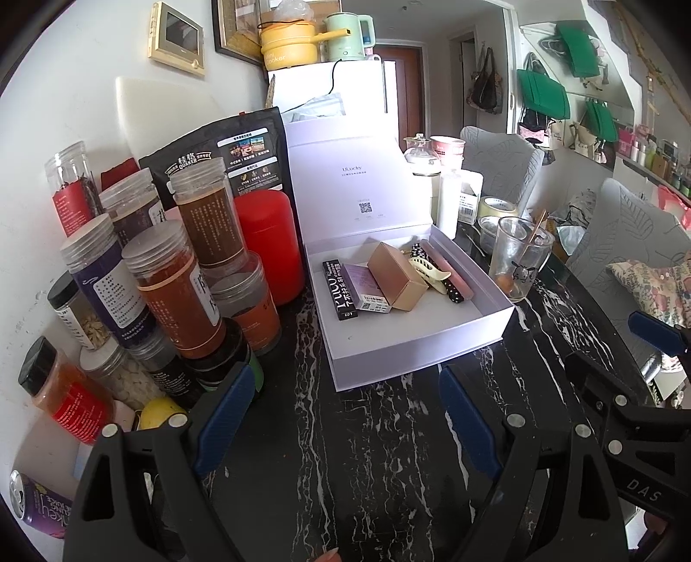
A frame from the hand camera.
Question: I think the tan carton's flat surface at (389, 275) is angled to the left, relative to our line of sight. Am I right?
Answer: yep

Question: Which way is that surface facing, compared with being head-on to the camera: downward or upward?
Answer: up

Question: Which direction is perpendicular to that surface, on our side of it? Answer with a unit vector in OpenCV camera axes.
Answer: [-0.83, -0.25, -0.50]

